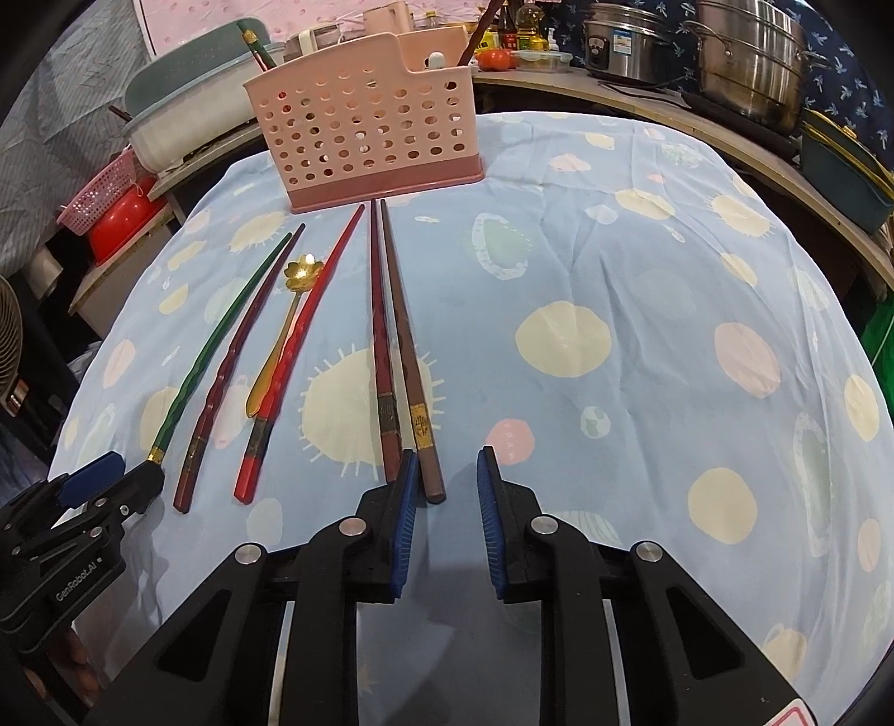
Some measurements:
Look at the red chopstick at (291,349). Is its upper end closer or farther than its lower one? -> farther
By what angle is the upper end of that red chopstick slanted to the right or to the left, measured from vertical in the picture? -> to the right by 22 degrees
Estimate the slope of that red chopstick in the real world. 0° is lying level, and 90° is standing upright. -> 2 degrees
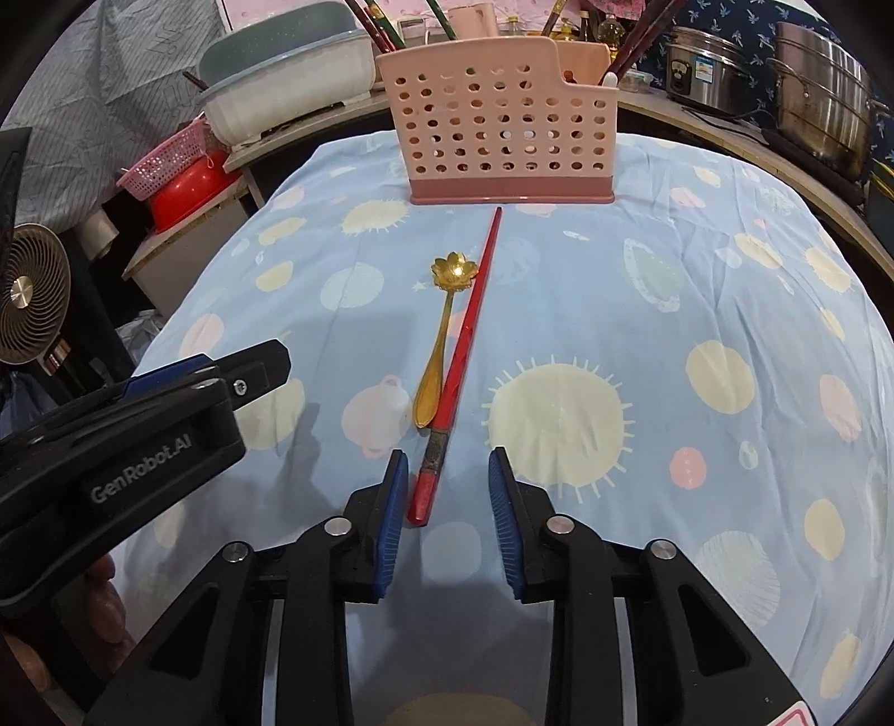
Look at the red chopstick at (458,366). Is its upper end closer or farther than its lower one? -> farther
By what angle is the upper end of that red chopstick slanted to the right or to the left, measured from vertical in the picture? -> to the right by 15 degrees
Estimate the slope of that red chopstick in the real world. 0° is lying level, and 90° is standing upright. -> 1 degree
